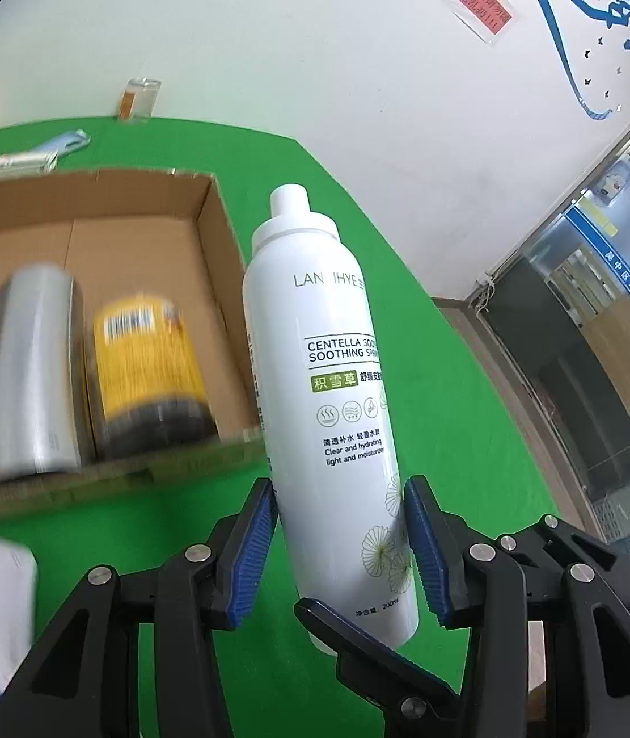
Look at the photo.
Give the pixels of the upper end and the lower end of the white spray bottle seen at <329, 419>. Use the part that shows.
<285, 184> and <378, 651>
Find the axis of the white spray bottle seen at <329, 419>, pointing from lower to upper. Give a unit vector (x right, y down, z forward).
x=-0.19, y=-0.97, z=0.14
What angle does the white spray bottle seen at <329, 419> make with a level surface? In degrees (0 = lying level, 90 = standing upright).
22 degrees
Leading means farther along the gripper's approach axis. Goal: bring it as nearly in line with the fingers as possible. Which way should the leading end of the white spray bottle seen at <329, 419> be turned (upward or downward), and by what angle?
turn it down by 72 degrees
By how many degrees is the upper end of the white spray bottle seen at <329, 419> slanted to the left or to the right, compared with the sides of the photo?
left by 11 degrees
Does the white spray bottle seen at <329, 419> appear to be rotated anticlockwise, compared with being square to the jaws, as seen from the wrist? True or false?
true
